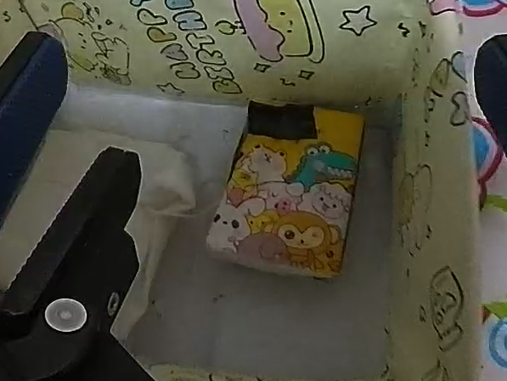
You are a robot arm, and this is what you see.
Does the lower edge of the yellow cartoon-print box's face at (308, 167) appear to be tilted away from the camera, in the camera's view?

No

